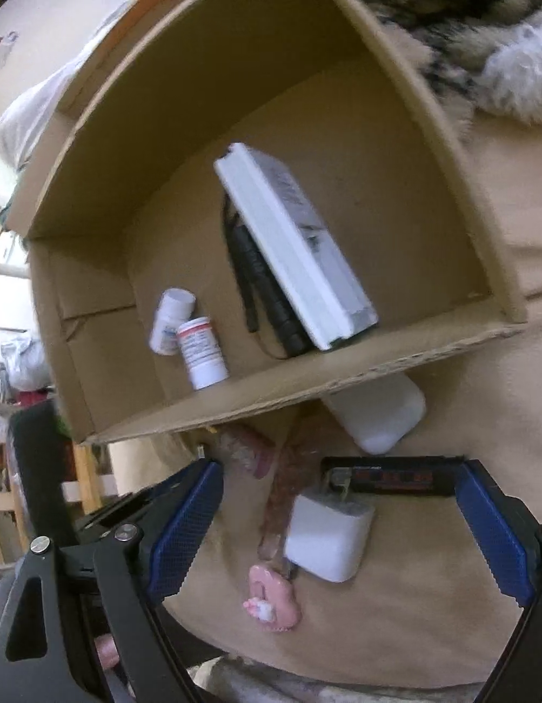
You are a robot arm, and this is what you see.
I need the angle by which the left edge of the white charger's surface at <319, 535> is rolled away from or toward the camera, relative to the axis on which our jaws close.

Away by 29°.

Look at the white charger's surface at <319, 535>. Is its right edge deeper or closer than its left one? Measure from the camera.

Closer.

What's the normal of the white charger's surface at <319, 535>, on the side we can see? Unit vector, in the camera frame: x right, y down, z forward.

x=-0.65, y=-0.18, z=-0.74

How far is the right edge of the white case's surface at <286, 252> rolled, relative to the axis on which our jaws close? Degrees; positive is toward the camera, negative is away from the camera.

21

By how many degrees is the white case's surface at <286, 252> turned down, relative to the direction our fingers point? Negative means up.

2

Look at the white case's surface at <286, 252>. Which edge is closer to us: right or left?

Right.

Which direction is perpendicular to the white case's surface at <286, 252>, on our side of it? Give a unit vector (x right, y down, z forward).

x=-0.53, y=0.21, z=-0.82

